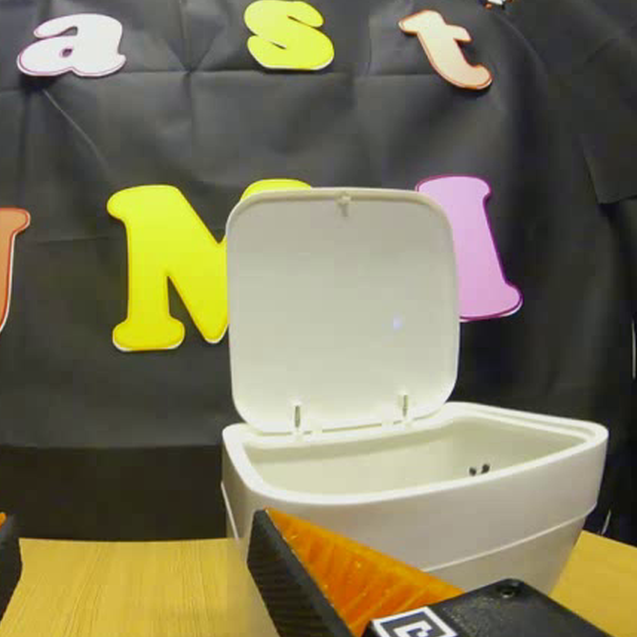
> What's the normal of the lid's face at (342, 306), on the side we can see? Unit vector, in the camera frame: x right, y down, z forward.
(0.28, 0.06, -0.96)
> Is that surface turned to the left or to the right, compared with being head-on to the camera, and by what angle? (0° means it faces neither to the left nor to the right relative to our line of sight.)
To the right by 19°
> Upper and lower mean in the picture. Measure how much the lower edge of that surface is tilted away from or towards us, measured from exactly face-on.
Away from us by 2°
